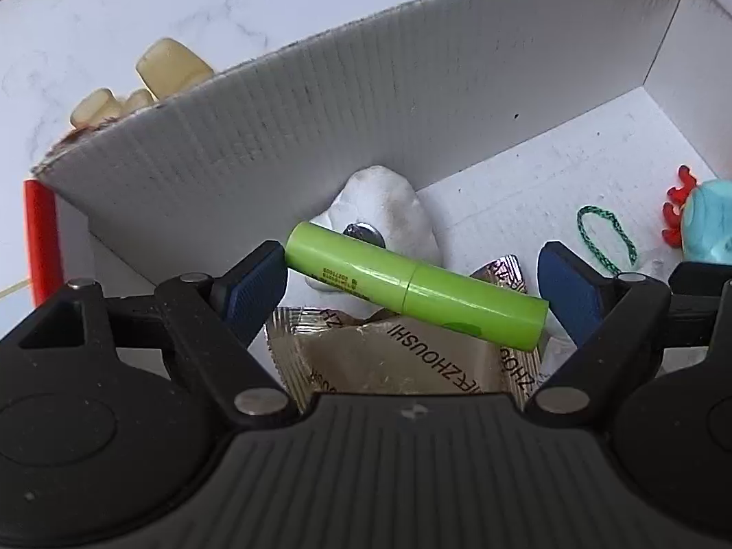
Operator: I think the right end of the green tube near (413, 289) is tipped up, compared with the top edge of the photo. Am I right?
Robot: no
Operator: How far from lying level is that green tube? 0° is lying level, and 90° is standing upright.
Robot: 0°
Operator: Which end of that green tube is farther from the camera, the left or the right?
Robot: the left end
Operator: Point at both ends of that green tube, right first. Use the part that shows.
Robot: (542, 331) and (286, 241)
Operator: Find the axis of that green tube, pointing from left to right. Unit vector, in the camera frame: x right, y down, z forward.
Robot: x=0.91, y=0.35, z=-0.23
